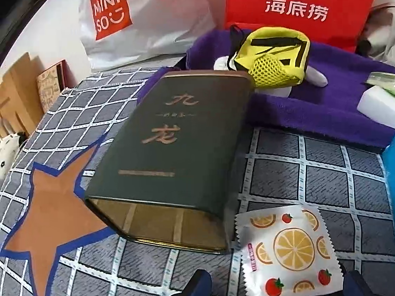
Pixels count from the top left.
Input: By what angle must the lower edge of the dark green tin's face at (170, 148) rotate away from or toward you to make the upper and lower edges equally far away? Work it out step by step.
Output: Normal (right, down, forward): (-0.14, -0.69, -0.71)
Result: turn it 45 degrees away from me
